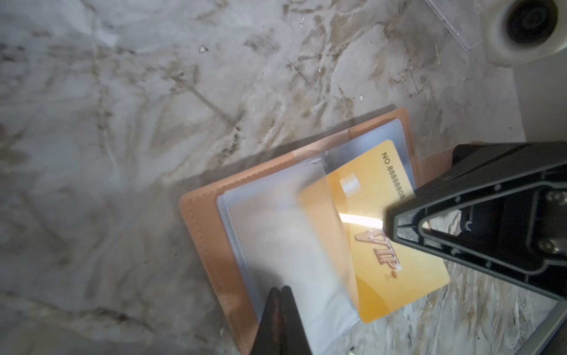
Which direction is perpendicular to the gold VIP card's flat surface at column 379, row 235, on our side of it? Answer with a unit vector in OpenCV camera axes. (-0.09, 0.06, -0.99)
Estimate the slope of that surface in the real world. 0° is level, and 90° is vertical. 31 degrees
